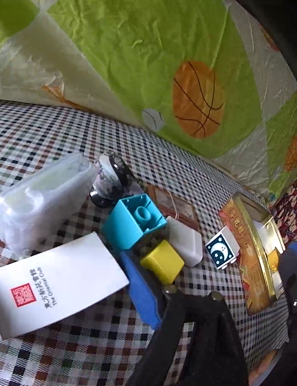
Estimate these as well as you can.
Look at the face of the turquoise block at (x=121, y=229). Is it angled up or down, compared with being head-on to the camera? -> down
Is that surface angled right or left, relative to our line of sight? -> left
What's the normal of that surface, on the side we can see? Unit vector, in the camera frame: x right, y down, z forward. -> (-0.60, 0.18, -0.77)
